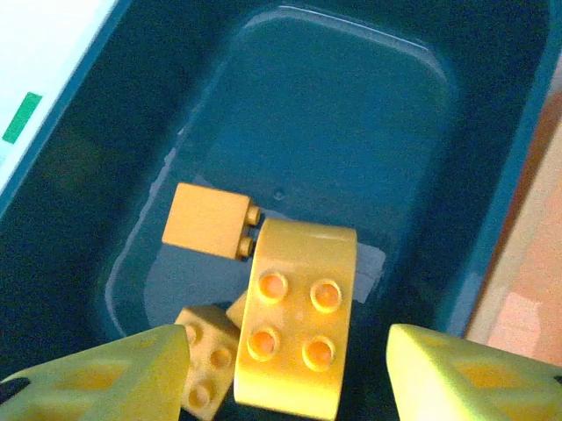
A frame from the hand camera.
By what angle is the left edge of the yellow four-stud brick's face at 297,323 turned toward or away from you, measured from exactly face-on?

Away by 4°.

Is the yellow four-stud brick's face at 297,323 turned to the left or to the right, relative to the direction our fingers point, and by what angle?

Left by 8°.

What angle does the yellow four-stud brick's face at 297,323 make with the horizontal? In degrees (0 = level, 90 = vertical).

1°.

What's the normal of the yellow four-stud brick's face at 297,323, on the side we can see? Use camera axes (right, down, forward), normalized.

x=-0.12, y=-0.22, z=-0.97

